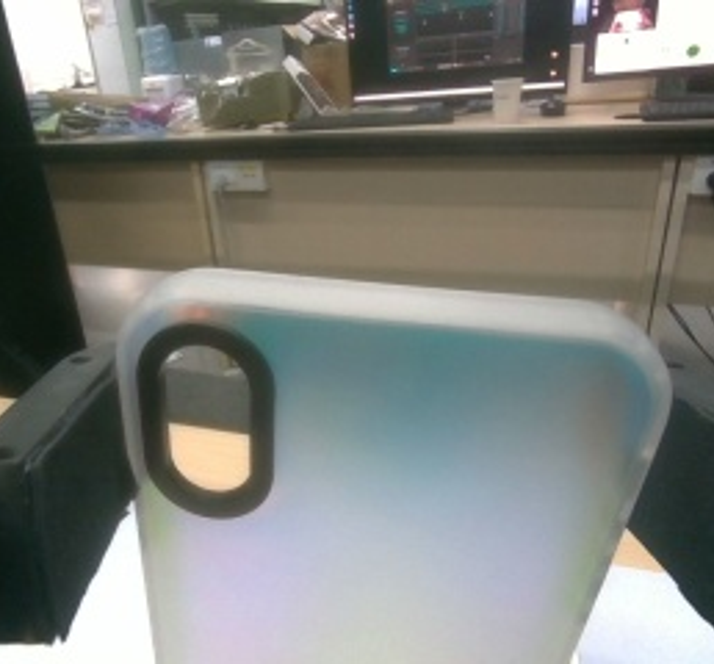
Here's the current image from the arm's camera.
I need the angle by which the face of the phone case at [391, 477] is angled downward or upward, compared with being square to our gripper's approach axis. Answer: Downward by 6°
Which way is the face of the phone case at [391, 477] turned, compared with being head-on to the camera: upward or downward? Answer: Downward
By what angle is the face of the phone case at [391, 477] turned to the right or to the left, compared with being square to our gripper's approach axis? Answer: To the left by 6°
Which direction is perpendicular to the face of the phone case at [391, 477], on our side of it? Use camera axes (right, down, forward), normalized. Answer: [-0.03, 0.40, -0.91]
